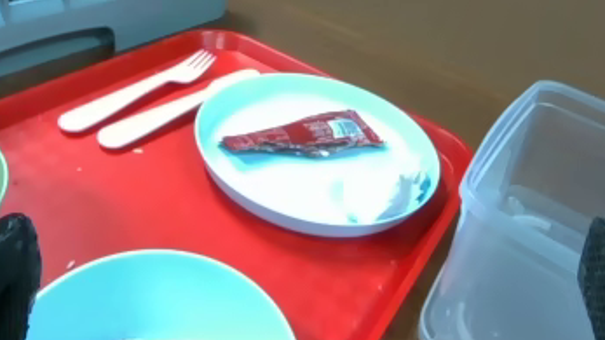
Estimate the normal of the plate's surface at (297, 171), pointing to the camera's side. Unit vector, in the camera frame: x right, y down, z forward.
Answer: [0.17, -0.76, -0.63]
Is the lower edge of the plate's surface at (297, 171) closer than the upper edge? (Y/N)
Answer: Y
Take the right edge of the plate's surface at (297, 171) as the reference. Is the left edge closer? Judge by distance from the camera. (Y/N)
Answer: Y
